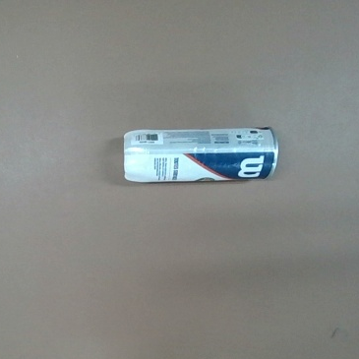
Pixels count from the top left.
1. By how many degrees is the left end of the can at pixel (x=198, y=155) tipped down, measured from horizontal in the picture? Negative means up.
2
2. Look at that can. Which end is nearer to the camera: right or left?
The left end.
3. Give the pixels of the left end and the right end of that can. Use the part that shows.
(x=124, y=158) and (x=278, y=153)
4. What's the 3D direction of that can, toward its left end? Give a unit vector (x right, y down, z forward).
(-0.99, 0.02, -0.11)
